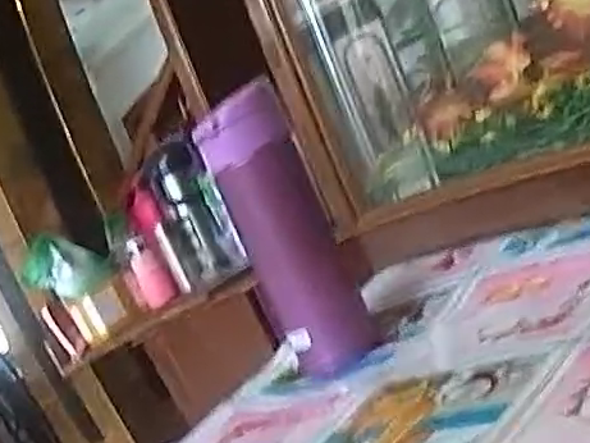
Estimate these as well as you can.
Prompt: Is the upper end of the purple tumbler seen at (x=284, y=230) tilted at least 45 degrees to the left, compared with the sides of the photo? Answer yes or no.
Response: No.

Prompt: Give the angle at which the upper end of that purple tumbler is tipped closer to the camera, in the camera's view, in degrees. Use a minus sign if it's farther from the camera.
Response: 3

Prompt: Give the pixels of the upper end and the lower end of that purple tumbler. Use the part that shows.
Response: (x=230, y=92) and (x=344, y=368)

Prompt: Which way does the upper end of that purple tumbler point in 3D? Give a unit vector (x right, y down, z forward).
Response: (-0.41, -0.91, -0.05)

